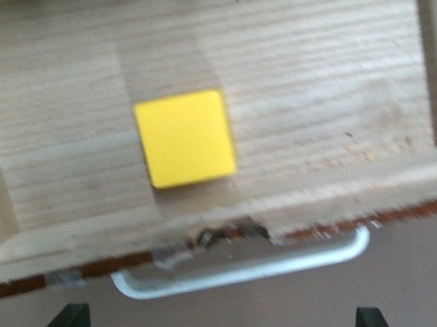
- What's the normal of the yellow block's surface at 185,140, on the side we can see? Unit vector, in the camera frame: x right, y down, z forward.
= x=-0.08, y=0.23, z=-0.97
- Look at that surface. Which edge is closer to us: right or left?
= right
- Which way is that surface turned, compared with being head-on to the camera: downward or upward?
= down
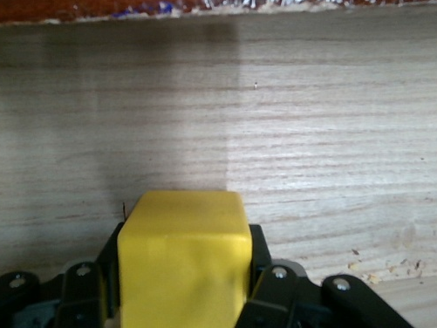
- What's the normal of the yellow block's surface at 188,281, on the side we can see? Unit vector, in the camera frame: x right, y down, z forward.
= x=0.04, y=0.23, z=-0.97
